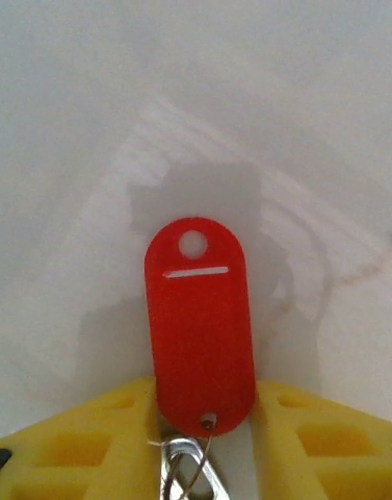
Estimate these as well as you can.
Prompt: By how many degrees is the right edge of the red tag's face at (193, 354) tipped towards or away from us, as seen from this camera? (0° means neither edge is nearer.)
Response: Towards us by 2°.

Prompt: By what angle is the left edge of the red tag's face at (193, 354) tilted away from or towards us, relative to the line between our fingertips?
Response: 0°.

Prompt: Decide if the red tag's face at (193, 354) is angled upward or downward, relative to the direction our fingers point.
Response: Upward.

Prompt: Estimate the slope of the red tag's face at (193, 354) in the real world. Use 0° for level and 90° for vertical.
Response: 2°.

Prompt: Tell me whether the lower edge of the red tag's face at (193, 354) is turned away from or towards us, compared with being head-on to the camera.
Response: Away from us.

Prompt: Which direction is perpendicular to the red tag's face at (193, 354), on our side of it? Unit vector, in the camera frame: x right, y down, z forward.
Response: [-0.02, 0.08, -1.00]

